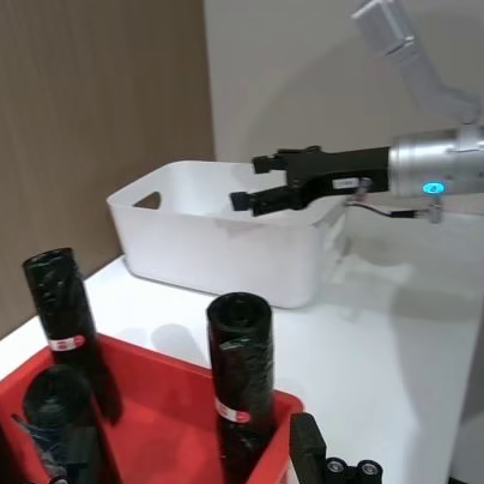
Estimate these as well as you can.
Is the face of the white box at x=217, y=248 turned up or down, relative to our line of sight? Down.
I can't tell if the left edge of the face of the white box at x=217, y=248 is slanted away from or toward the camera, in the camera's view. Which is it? Away from the camera.
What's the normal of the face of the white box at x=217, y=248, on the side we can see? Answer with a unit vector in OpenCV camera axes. (-0.42, 0.47, -0.78)
